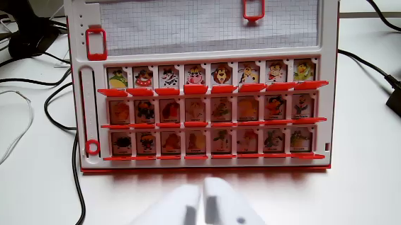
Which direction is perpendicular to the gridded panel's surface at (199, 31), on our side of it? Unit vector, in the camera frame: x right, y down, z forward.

(0.04, 0.02, -1.00)

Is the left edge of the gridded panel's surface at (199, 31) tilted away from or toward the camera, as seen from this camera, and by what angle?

toward the camera by 2 degrees

